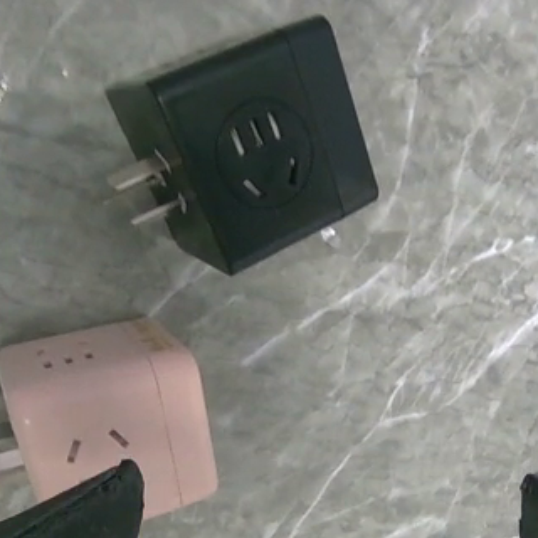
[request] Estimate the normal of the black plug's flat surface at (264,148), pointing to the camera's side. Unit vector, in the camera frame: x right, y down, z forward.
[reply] [0.40, 0.18, -0.90]
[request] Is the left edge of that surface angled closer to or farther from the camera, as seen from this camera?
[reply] closer to the camera
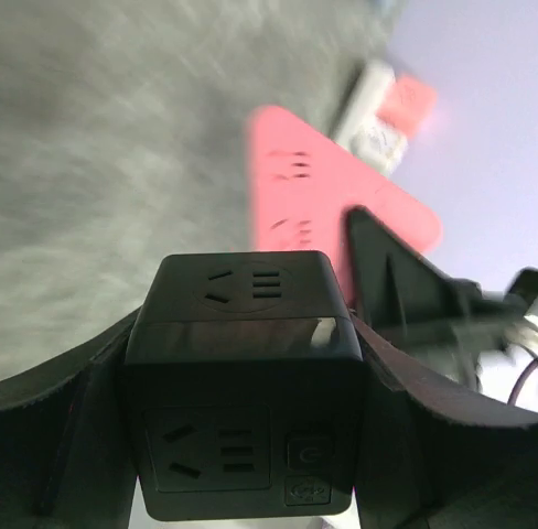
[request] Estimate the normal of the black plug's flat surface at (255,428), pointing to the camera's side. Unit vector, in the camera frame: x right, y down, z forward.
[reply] [0.05, 0.40, -0.92]
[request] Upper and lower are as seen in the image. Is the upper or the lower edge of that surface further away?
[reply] the lower edge
